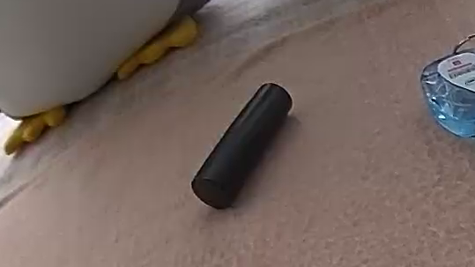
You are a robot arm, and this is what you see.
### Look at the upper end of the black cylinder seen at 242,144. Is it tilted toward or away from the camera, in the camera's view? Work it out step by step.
Ends: upper 282,87; lower 205,203
Axis, lower to upper (right, down, forward): [0.49, -0.70, 0.52]
Result: Away from the camera

